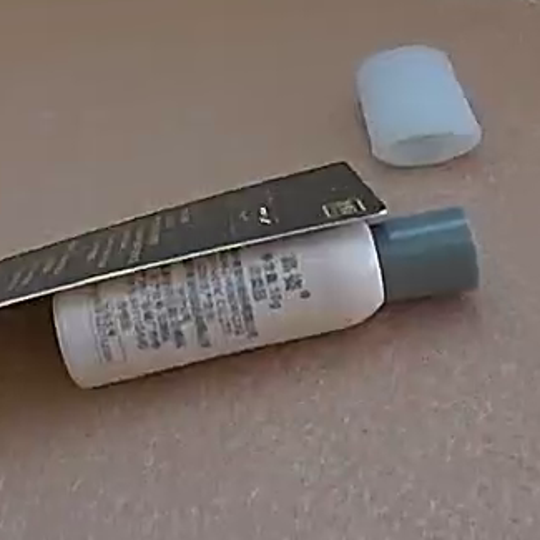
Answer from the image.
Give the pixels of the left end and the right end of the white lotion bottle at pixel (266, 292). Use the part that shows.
(61, 353) and (473, 244)
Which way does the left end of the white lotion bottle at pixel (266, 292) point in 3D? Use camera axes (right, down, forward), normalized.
x=-0.97, y=0.25, z=-0.05
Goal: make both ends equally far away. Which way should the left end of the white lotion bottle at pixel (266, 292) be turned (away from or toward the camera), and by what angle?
turn it away from the camera by 2°
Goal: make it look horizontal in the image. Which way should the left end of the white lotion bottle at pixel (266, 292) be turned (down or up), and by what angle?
turn it up by 15°
